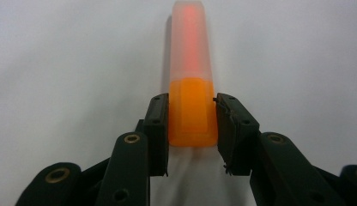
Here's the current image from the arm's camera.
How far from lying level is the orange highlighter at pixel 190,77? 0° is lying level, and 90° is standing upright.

0 degrees

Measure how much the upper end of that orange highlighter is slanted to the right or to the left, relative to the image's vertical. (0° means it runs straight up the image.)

3 degrees to the left

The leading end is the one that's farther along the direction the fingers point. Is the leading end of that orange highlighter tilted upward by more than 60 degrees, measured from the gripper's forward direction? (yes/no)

No

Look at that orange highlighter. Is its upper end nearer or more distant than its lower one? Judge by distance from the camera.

More distant

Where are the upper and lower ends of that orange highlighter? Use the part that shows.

186,1 and 193,146

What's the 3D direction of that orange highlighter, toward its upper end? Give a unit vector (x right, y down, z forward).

(-0.01, -0.88, 0.48)

